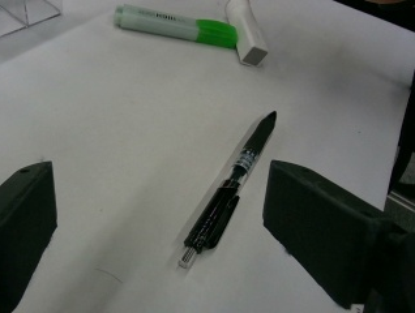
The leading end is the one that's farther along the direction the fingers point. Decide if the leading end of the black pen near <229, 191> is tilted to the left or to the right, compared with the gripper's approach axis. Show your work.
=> Ends: upper <274, 111>; lower <185, 268>
Axis, lower to upper (right, down, forward): [0.42, -0.63, 0.65]
Fingers: [-0.23, -0.30, 0.93]
Result: Right.
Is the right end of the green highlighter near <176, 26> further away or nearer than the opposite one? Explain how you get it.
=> Ends: right <238, 36>; left <114, 17>
Axis, left to right (right, down, forward): [0.94, 0.10, 0.33]
Result: Further away.
